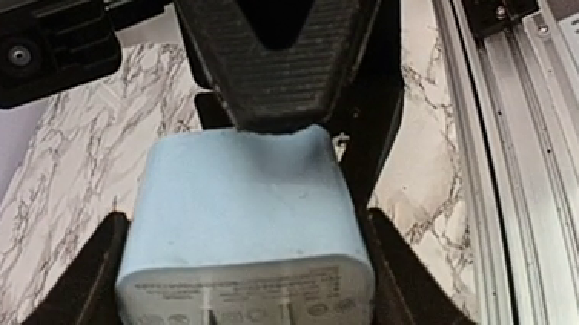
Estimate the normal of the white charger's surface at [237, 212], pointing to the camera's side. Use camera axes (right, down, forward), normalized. (-0.05, -0.81, -0.58)
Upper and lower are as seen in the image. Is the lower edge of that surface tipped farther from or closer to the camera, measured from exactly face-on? closer
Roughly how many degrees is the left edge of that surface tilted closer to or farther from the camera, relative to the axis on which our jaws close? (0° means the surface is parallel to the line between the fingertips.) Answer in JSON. {"direction": "farther", "degrees": 4}
